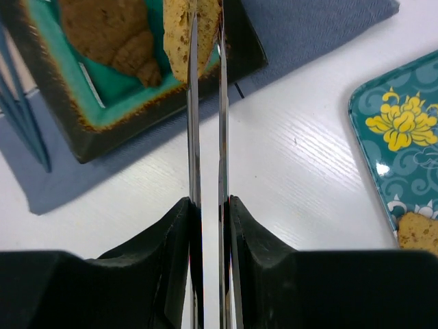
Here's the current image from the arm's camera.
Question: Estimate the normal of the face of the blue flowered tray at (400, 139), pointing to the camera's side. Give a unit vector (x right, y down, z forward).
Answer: [-0.15, 0.13, -0.98]

